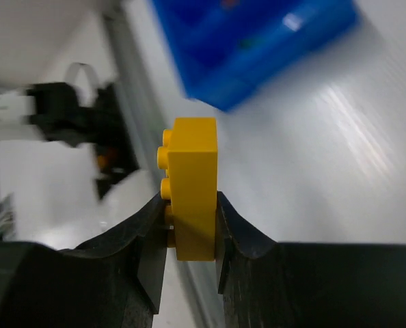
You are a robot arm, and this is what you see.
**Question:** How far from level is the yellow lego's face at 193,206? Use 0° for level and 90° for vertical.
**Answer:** 51 degrees

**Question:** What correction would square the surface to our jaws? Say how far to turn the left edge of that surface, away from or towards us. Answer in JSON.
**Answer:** {"turn": "away", "degrees": 2}

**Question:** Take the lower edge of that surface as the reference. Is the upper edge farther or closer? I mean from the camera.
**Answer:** Closer

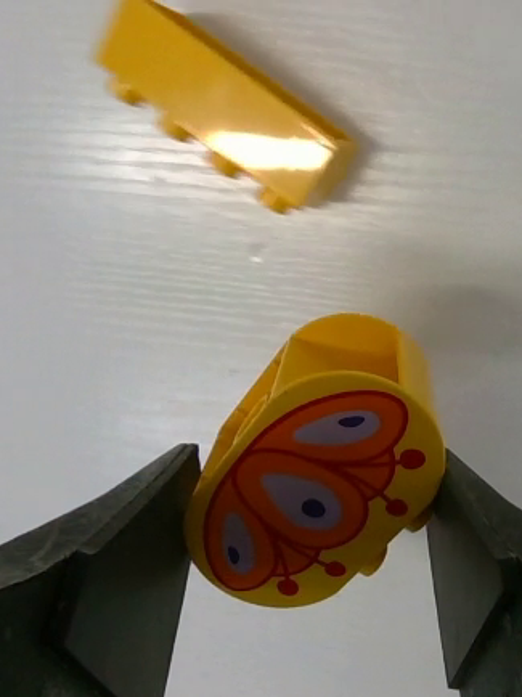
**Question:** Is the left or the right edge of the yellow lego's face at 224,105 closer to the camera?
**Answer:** Right

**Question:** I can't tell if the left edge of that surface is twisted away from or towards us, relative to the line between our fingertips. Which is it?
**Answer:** Away

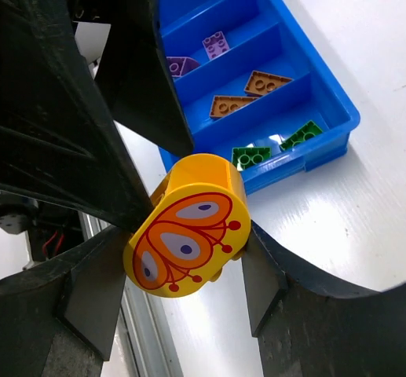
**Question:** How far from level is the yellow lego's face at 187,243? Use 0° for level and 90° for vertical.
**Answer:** 45 degrees

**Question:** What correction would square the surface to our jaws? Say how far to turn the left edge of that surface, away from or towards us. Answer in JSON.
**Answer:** {"turn": "towards", "degrees": 1}

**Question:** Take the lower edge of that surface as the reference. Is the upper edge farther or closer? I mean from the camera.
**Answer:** Closer

